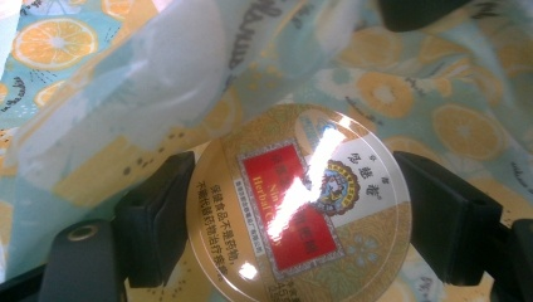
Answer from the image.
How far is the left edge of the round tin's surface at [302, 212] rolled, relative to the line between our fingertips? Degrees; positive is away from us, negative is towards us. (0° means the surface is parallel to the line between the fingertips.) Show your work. Normal (right, down, forward): (-0.02, -0.39, -0.92)
Line between the fingertips: (1.00, 0.00, 0.00)
Result: 1
